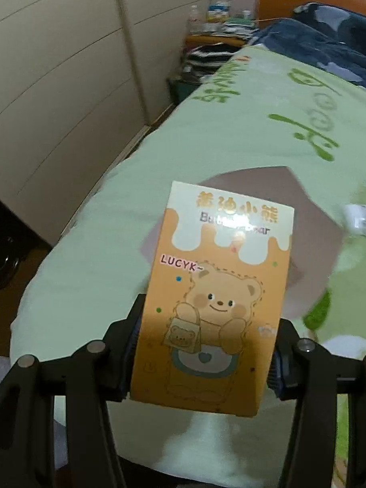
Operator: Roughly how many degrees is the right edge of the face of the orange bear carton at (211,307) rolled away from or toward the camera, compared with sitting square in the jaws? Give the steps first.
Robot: Normal (right, down, forward): [-0.05, -0.18, -0.98]
Line between the fingertips: [1.00, 0.01, -0.06]
Result: 0°
